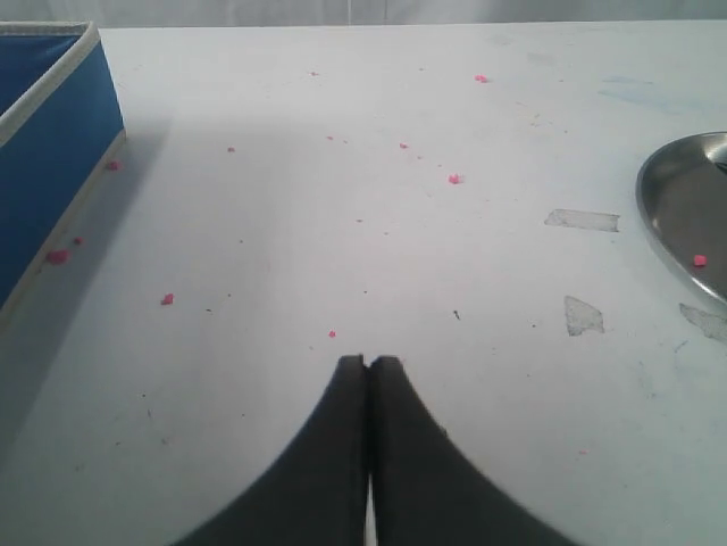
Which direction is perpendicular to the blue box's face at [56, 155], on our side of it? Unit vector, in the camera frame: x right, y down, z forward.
x=1.00, y=0.05, z=0.07
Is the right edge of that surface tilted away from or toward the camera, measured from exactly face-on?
Away.
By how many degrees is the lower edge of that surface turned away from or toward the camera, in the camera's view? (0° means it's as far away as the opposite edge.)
4 deg away.
